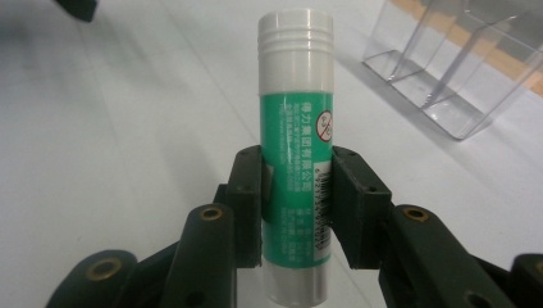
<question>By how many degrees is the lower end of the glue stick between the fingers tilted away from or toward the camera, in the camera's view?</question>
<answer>8 deg away</answer>
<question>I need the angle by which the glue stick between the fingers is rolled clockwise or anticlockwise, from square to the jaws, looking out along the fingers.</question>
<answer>0 deg</answer>
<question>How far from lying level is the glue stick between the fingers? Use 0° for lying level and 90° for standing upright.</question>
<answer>43 deg</answer>
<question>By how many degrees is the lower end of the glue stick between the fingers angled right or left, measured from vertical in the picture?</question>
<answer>1 deg left</answer>
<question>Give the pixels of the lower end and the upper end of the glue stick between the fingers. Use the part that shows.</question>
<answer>[292, 306] and [296, 9]</answer>
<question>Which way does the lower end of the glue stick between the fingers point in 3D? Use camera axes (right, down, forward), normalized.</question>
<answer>[0.00, 1.00, 0.09]</answer>
